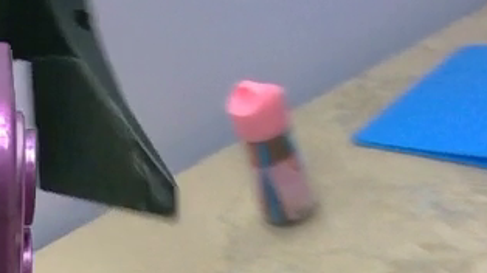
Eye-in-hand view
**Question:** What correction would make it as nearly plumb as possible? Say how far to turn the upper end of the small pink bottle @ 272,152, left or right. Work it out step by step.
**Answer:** Ends: upper 250,78; lower 294,224
Axis, lower to upper (right, down, forward): x=-0.29, y=-0.83, z=-0.47
Up: x=-0.27, y=-0.82, z=-0.51
Result: Turn it right by 1°.

